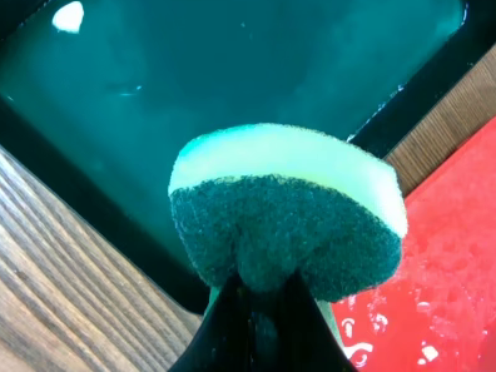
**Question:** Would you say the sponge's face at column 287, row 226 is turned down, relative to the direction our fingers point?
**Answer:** Yes.

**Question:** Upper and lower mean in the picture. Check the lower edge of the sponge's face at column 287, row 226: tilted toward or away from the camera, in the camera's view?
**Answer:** Away.

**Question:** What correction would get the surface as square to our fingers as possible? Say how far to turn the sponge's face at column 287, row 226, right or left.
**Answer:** Turn it right by 1 degree.

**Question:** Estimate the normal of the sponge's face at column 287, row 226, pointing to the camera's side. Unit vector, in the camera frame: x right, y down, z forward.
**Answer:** [-0.06, 0.69, -0.72]

